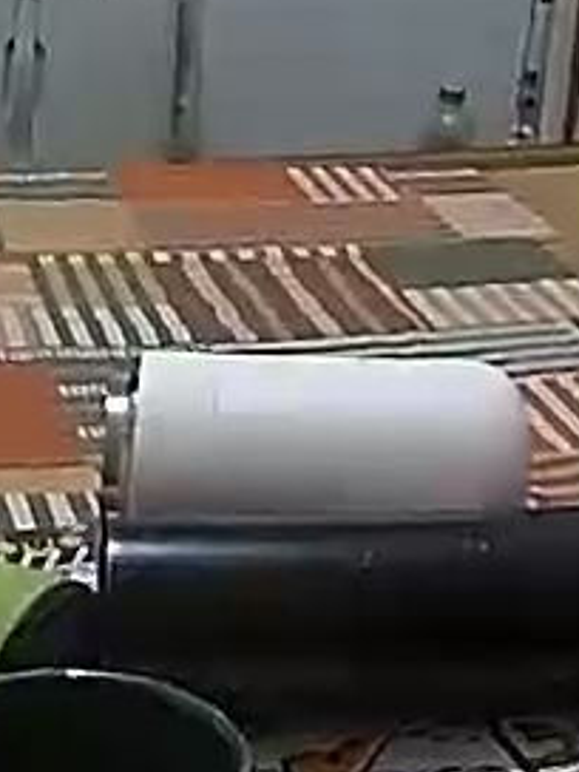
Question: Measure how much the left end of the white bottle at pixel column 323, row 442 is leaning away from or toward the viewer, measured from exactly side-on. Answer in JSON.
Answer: {"direction": "toward", "degrees": 7}

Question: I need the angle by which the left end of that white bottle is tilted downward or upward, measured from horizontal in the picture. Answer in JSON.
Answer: {"direction": "none", "degrees": 0}

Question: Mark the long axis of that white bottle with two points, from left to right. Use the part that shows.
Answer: column 113, row 438 and column 533, row 440

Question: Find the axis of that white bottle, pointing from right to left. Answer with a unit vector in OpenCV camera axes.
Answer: [-1.00, -0.03, -0.10]

